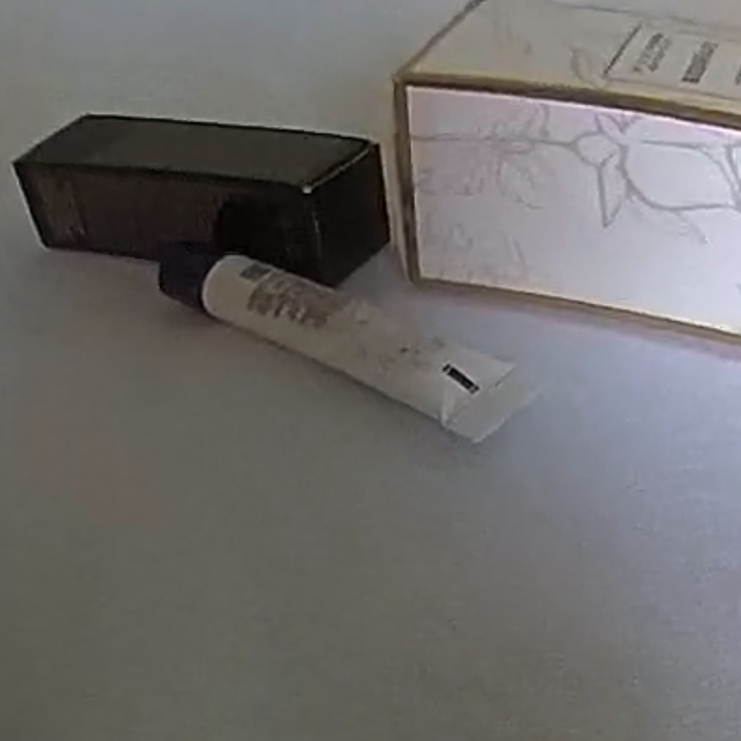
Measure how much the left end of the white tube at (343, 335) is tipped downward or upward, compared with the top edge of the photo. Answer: 24 deg up
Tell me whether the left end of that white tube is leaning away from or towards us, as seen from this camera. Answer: away
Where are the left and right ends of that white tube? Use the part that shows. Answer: (165, 261) and (517, 420)
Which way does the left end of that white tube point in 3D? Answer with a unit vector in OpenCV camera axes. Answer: (-0.78, -0.40, 0.47)
